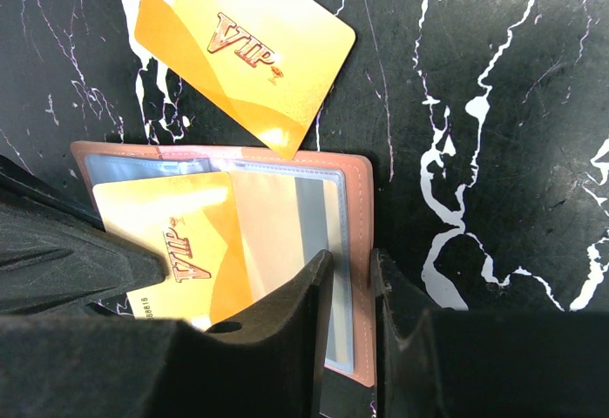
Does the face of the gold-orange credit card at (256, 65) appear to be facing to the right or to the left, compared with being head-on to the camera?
Left.

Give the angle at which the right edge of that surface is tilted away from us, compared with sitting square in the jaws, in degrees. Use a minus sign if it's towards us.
-22

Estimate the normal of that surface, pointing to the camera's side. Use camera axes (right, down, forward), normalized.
x=-0.51, y=0.31, z=-0.80

